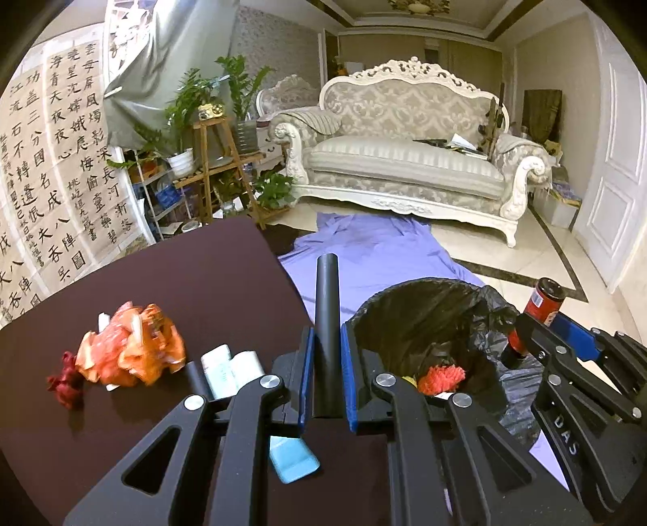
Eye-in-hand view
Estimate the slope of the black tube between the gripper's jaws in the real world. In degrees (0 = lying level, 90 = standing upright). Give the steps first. Ends: upper <328, 253>; lower <328, 417>
Axis, lower to upper (right, down, forward): x=0.01, y=-0.72, z=0.69
Up: x=-0.03, y=-0.79, z=-0.61
Result: 8°
